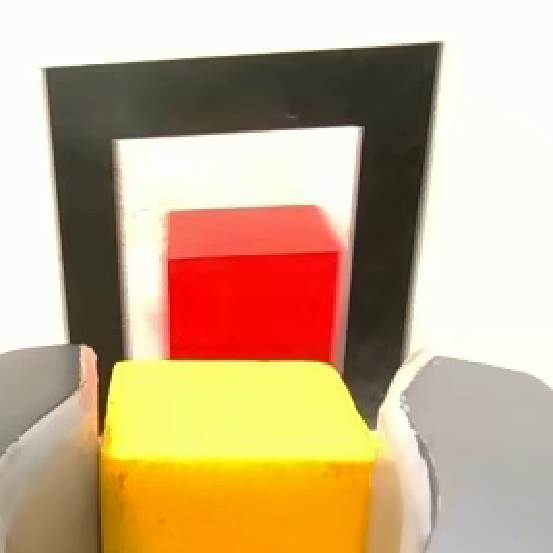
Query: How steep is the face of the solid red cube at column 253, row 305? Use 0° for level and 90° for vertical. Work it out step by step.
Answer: Normal (right, down, forward): x=0.16, y=0.32, z=-0.93
Up: x=0.12, y=0.33, z=-0.94
Result: 2°
